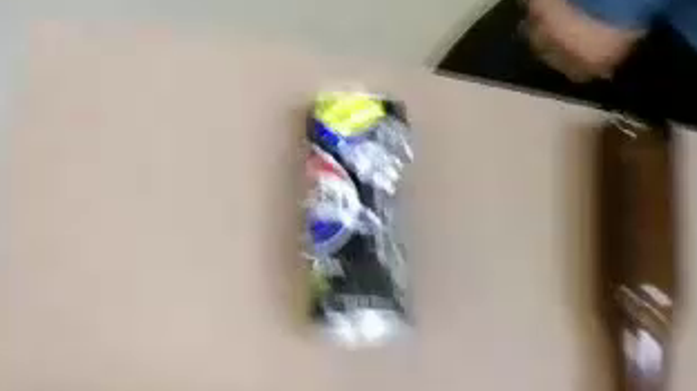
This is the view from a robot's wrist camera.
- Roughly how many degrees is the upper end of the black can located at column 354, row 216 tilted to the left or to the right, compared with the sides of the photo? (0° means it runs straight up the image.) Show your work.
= Ends: upper column 357, row 88; lower column 357, row 345
Result: 0 degrees
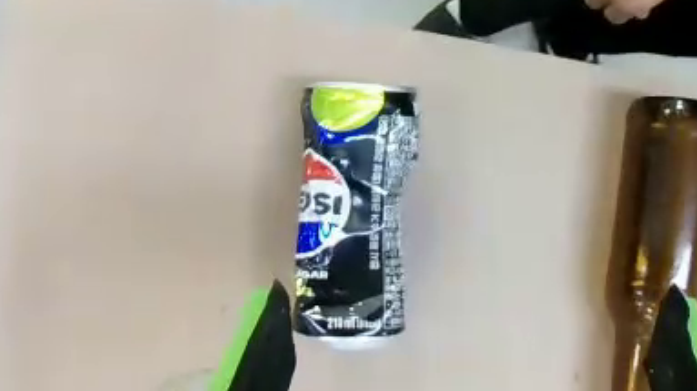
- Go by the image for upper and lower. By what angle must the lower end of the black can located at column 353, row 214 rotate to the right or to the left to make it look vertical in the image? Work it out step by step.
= Ends: lower column 346, row 345; upper column 362, row 83
Result: turn it 3 degrees right
